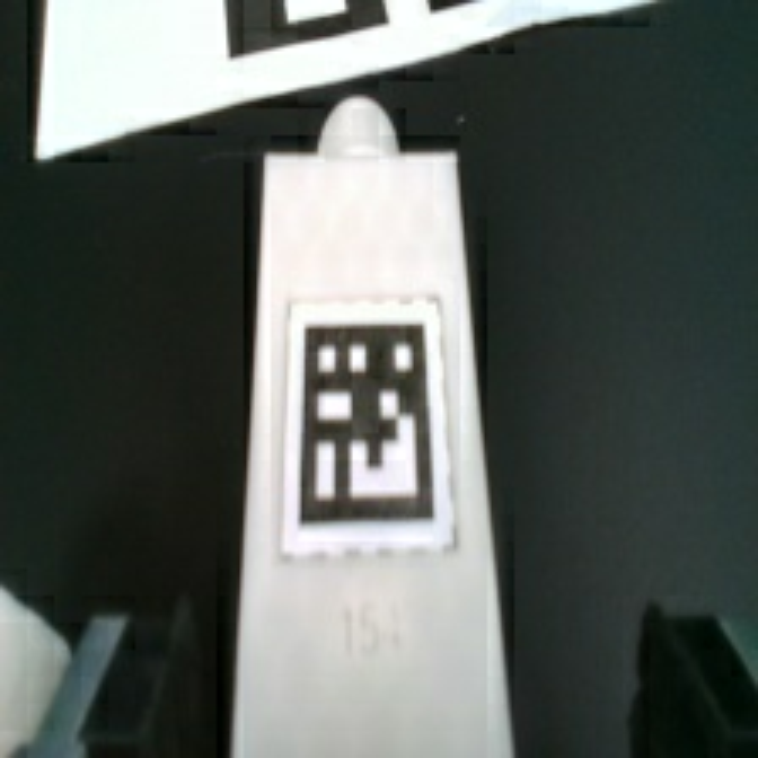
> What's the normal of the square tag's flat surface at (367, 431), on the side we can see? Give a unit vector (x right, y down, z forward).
x=0.01, y=-0.54, z=-0.84
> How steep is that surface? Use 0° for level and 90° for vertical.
1 deg.
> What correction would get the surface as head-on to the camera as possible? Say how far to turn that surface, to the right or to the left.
0 deg.
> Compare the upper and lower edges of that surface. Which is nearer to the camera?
Lower.
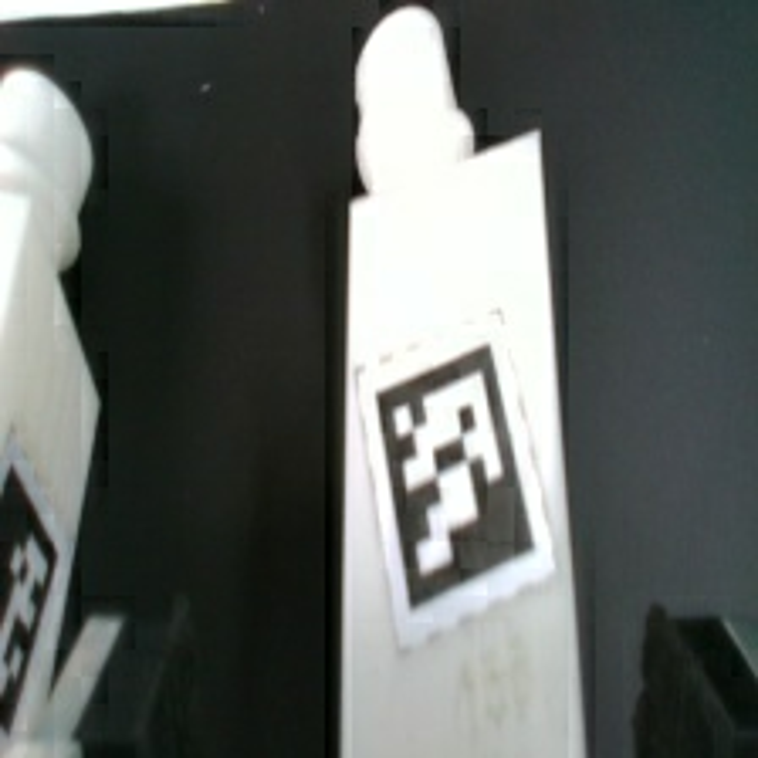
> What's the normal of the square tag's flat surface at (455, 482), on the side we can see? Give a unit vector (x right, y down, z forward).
x=0.02, y=-0.39, z=-0.92
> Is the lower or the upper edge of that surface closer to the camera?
Lower.
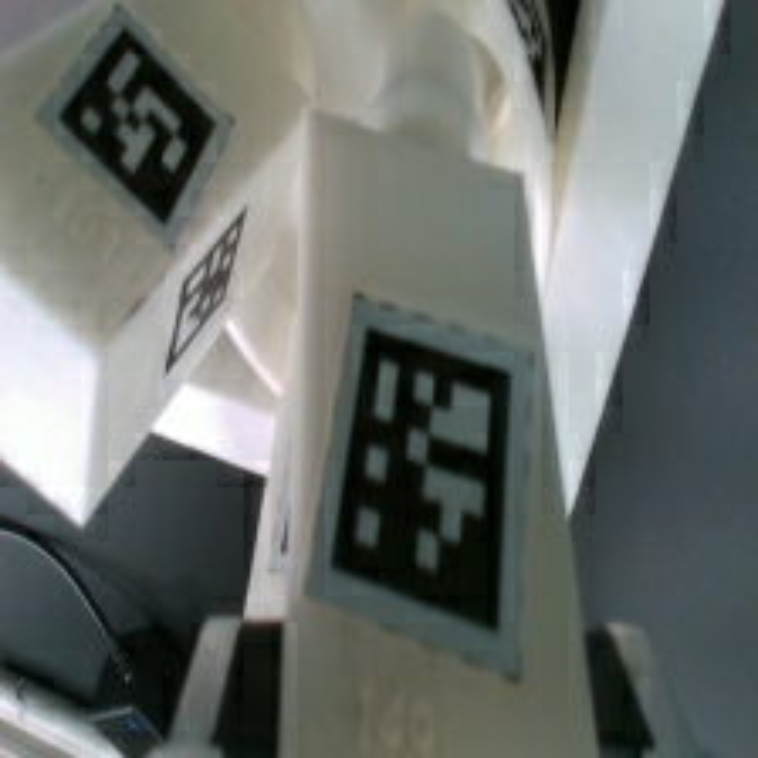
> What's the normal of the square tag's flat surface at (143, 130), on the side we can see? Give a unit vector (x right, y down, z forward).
x=0.44, y=-0.53, z=-0.72
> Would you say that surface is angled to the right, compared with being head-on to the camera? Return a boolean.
True
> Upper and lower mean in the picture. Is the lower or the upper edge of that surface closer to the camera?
Lower.
